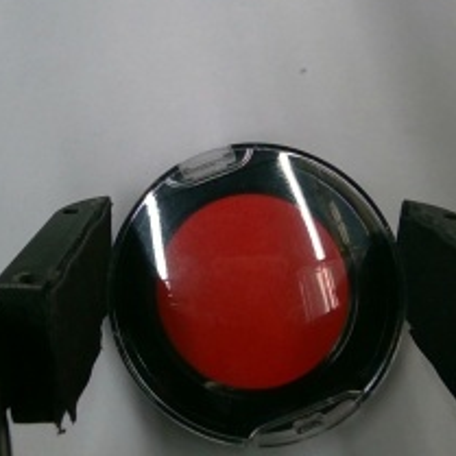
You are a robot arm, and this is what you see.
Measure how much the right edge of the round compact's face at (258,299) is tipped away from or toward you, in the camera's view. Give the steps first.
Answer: Normal (right, down, forward): (0.04, -0.12, -0.99)
Result: Away from me by 6°.
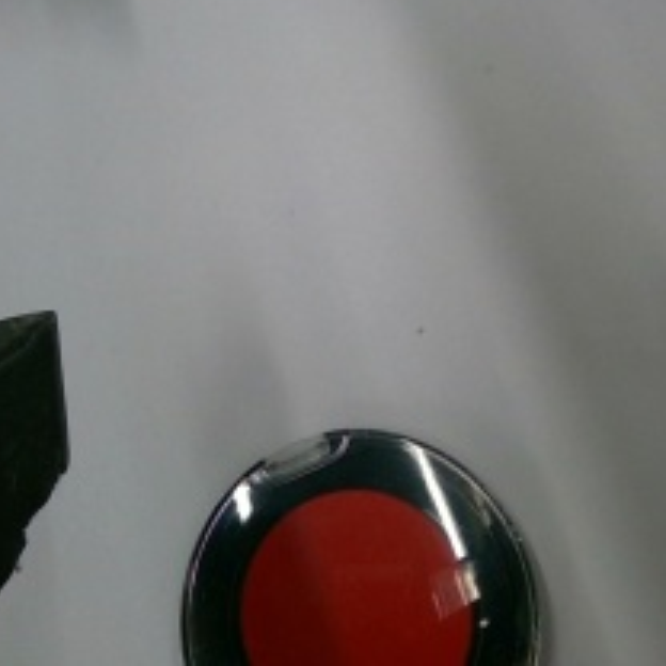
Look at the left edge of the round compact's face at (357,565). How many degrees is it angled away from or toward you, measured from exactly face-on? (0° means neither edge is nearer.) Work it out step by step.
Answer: Normal (right, down, forward): (-0.01, -0.31, -0.95)
Result: Toward me by 1°.
